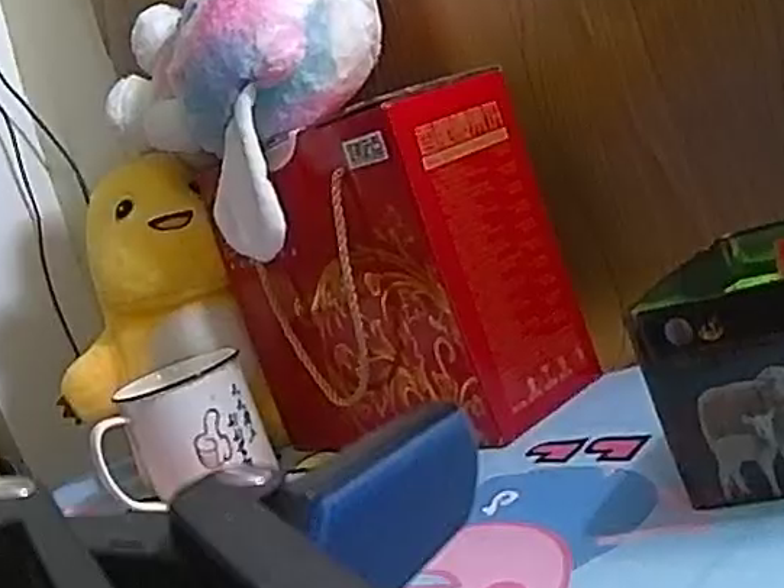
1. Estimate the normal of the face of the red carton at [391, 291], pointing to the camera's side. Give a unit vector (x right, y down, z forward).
(-0.67, 0.34, -0.65)
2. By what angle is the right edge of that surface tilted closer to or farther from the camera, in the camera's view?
Closer to the camera by 46 deg.
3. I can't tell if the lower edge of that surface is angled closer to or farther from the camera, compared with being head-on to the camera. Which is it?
Farther from the camera.
